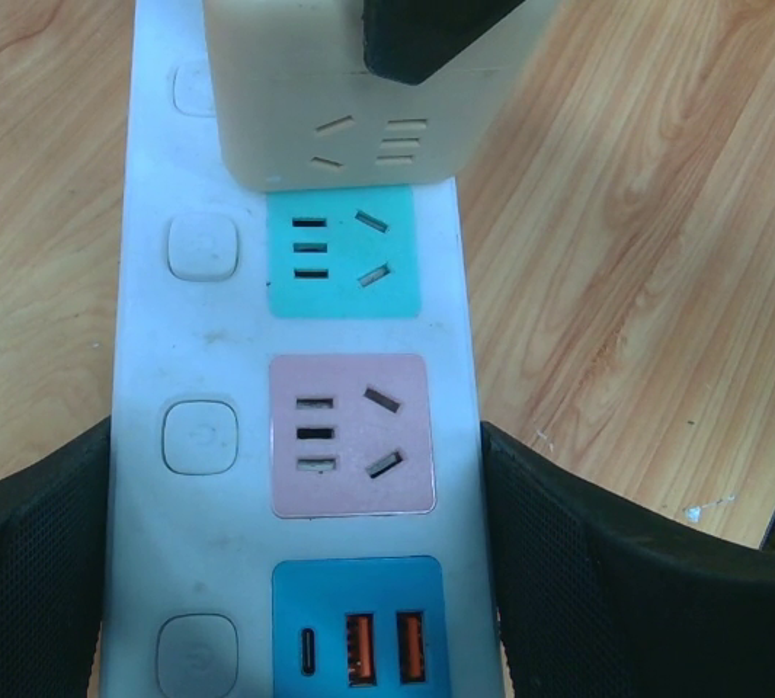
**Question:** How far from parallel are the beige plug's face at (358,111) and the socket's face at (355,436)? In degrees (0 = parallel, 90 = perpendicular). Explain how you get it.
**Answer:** Normal (right, down, forward): [0.08, 0.96, -0.26]
Other normal: [0.20, -0.28, -0.94]
Result: 89 deg

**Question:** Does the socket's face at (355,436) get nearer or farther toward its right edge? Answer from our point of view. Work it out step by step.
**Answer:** Normal (right, down, forward): [0.20, -0.28, -0.94]
Result: farther

